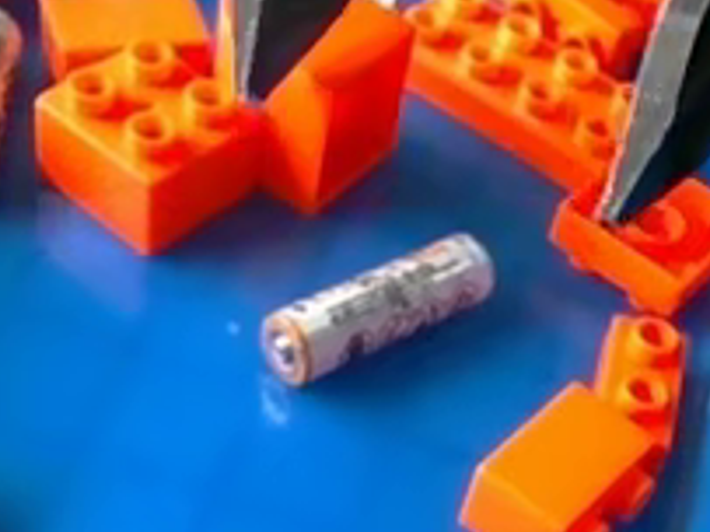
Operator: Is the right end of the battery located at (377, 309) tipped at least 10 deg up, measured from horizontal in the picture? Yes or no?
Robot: Yes.
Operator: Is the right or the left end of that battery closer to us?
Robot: Left.
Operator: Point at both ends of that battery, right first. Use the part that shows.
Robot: (490, 259) and (266, 358)
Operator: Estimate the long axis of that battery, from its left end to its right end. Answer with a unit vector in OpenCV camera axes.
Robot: [0.78, -0.32, 0.53]
